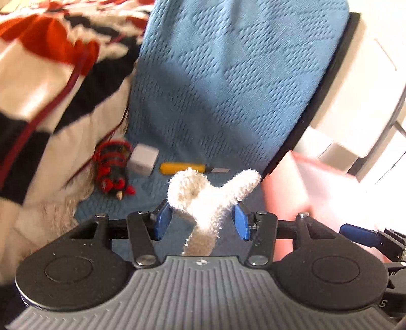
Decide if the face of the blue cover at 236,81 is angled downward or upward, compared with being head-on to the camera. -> Down
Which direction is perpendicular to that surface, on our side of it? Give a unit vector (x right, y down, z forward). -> (-0.06, 0.62, -0.79)
